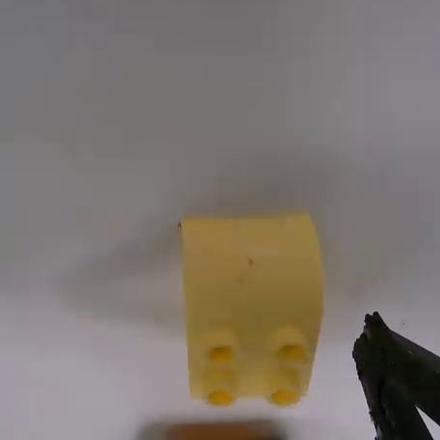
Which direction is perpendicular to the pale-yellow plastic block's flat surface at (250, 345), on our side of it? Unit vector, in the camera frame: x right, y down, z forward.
x=0.08, y=0.46, z=-0.89
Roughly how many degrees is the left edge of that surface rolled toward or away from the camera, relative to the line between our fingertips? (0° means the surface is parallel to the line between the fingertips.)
away from the camera by 3 degrees
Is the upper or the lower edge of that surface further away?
the lower edge
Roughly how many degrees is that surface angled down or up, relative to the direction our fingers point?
0 degrees
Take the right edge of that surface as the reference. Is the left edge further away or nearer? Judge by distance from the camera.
nearer
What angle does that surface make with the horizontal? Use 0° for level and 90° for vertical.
5 degrees
